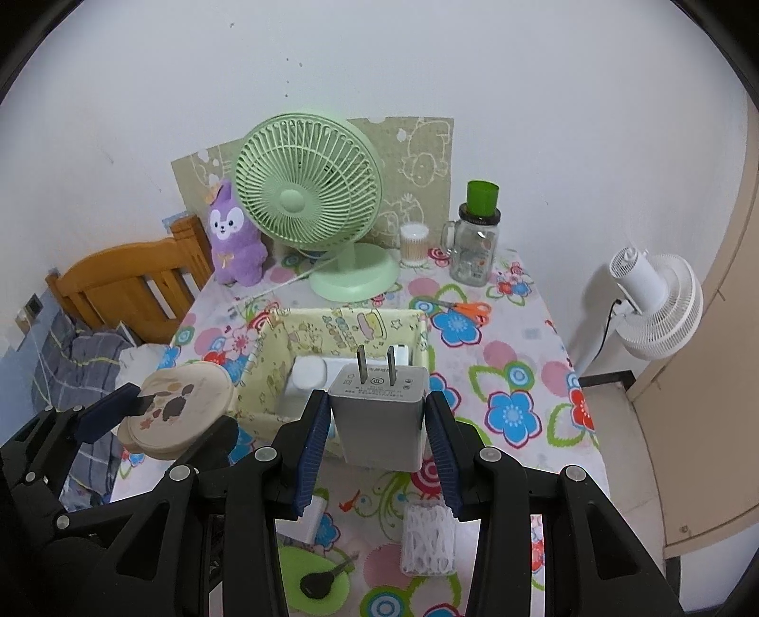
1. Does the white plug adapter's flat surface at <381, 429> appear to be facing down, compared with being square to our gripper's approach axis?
Yes.
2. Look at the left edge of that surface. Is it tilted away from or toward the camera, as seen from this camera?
Away.
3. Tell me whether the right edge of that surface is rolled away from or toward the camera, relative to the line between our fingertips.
Toward.
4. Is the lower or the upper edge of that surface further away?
Lower.
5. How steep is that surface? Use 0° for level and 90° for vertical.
73 degrees.
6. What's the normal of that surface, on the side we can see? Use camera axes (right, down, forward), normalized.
(-0.16, 0.43, -0.89)
